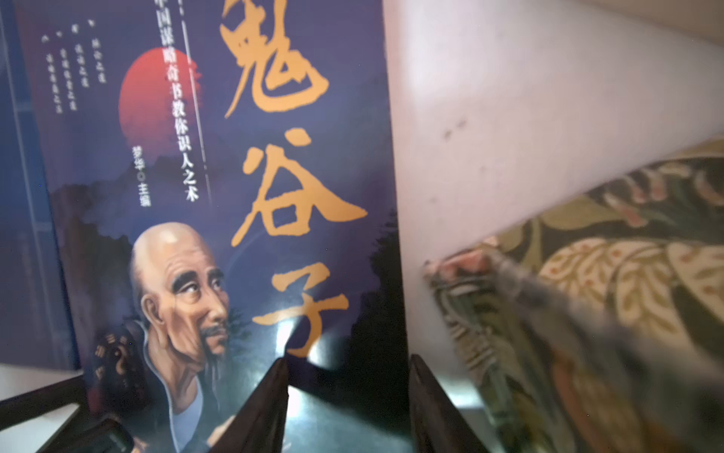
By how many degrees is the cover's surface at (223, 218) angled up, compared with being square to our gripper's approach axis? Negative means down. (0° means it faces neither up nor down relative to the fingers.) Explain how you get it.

Normal (right, down, forward): [-0.17, 0.13, -0.98]
Fingers: [-0.03, -0.45, 0.89]
Result: 19

